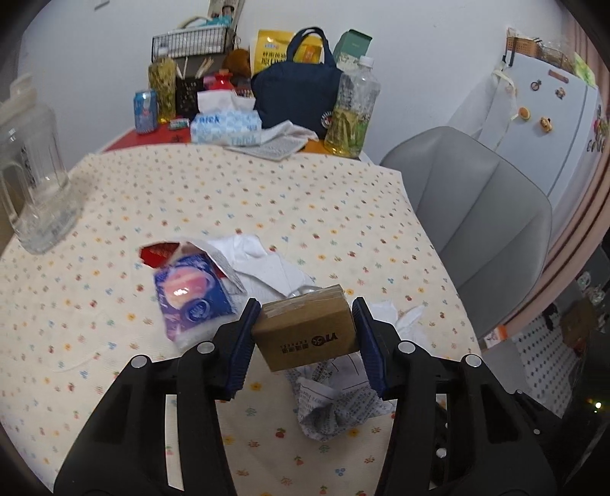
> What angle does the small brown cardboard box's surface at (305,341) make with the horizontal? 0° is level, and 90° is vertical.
60°
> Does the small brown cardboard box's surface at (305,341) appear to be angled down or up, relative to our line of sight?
down
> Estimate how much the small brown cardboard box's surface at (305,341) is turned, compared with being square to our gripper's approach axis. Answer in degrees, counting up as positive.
2
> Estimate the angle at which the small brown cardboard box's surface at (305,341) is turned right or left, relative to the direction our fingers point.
0°
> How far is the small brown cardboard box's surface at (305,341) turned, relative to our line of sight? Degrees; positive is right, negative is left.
1
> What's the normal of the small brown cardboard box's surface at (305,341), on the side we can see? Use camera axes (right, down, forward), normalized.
(0.02, 0.24, -0.97)
